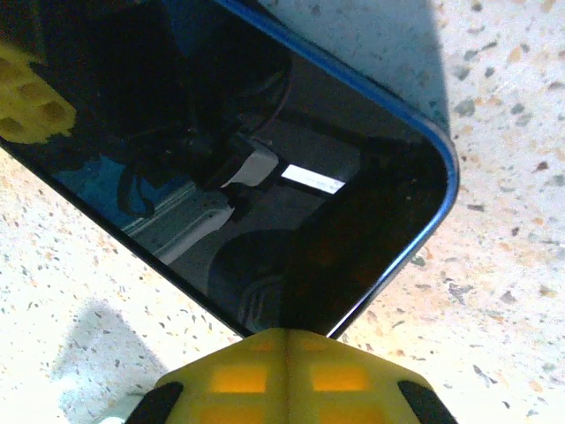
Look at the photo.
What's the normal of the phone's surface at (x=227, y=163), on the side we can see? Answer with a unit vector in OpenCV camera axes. (-0.35, 0.27, -0.90)
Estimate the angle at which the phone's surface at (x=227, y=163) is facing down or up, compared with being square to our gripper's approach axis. up by 9 degrees
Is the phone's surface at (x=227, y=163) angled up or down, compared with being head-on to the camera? down
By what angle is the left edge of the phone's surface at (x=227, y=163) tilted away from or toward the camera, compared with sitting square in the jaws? away by 20 degrees
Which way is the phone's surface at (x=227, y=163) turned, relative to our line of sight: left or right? left
